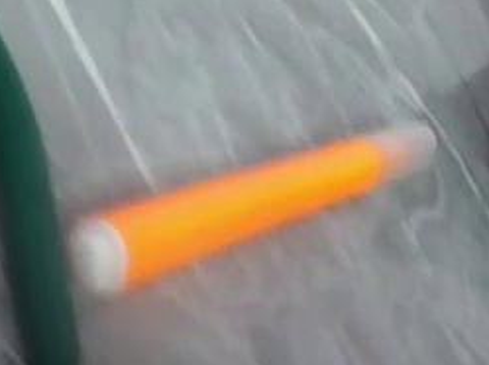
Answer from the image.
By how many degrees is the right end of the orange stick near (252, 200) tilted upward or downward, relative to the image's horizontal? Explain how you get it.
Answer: Ends: right (435, 136); left (72, 272)
Result: 21 deg up
